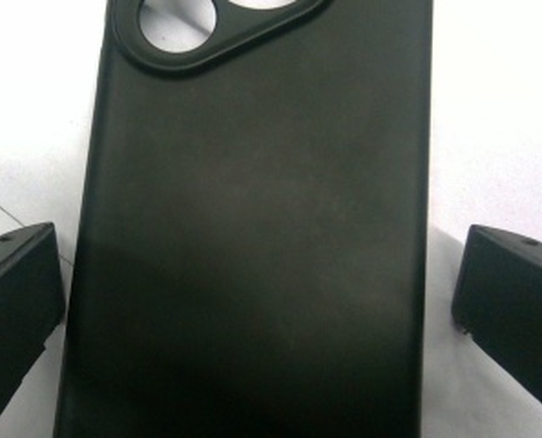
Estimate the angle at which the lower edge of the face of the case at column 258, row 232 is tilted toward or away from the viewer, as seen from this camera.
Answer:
Toward the viewer by 2 degrees
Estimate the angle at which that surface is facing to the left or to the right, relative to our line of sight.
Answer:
To the right by 5 degrees
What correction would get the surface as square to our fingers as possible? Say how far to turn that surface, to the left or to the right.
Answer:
Turn it to the right by 1 degree
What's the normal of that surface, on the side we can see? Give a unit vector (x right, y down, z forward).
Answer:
x=0.12, y=-0.07, z=-0.99
